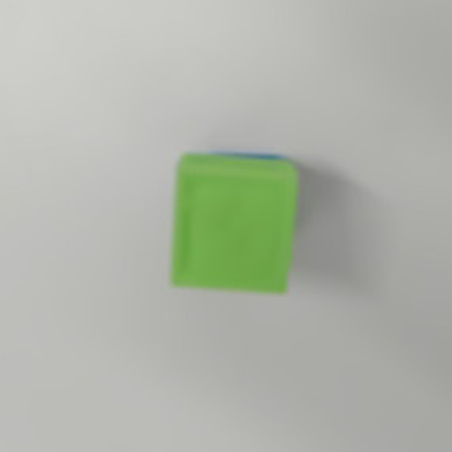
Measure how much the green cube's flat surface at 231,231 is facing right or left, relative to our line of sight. Right by 1 deg
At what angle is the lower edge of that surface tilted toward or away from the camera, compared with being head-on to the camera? Away by 8 deg
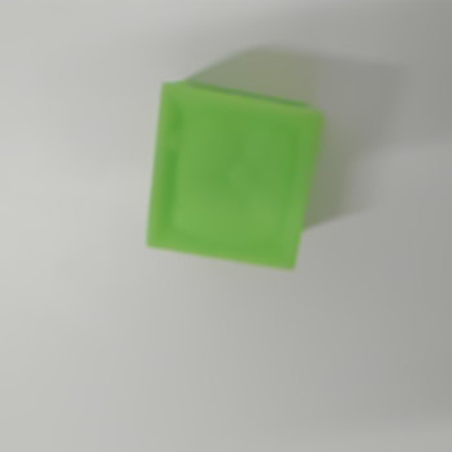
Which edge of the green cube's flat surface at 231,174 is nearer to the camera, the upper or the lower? Upper
